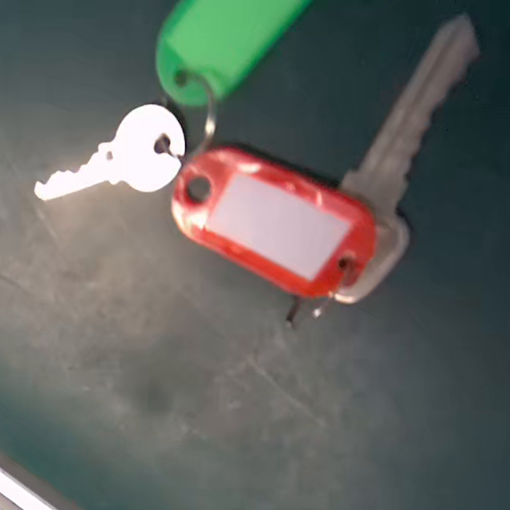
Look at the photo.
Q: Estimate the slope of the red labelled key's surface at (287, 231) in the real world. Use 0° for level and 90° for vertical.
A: 0°
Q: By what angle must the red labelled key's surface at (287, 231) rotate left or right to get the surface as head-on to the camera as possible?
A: turn it 1° right
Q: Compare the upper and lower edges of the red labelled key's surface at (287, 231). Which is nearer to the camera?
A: upper
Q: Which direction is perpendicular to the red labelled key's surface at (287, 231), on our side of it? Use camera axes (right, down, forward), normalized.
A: x=-0.06, y=0.19, z=-0.98
